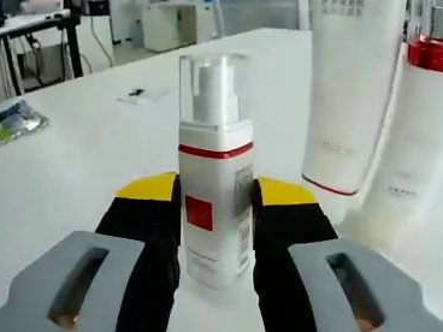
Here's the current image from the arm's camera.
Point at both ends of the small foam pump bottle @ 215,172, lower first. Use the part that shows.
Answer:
220,288 and 211,54
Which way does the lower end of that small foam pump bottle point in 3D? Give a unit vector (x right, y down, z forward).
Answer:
(0.03, 0.94, 0.35)
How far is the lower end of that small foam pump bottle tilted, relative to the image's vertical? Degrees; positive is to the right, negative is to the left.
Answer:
2
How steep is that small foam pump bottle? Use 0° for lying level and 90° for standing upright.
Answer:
71°
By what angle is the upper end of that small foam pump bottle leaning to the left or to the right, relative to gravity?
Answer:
0°
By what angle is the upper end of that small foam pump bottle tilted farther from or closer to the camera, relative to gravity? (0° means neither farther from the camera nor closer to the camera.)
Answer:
19° farther
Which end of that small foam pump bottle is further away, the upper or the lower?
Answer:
Lower
